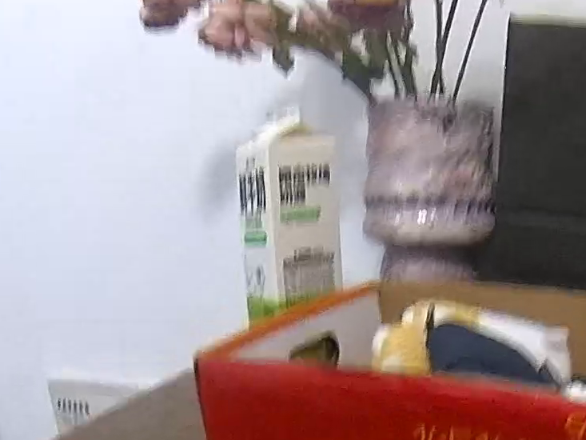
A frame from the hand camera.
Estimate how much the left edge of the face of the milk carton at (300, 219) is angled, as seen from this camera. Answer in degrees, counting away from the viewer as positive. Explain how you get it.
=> Normal (right, down, forward): x=0.45, y=0.00, z=-0.89
Result: -27
